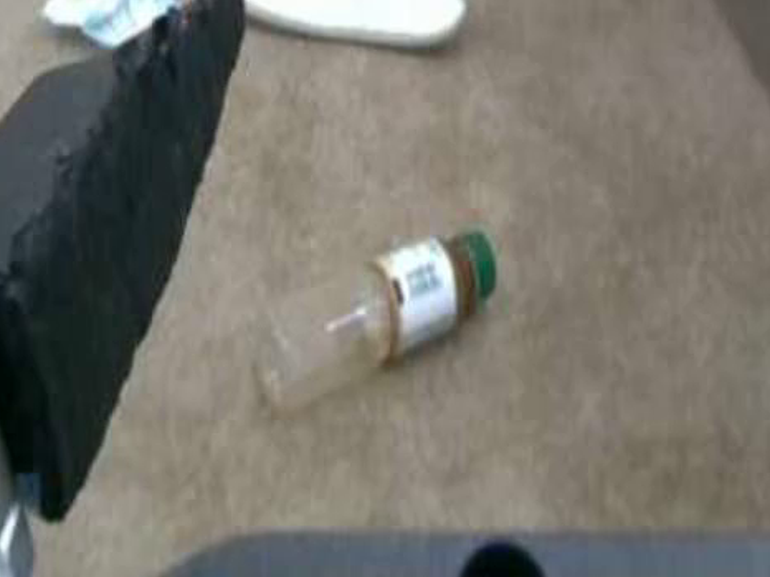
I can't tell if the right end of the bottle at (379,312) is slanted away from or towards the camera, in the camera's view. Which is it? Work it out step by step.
Ends: right (494,254); left (257,373)
Axis, left to right (right, down, forward): [0.88, -0.30, 0.38]
Result: away
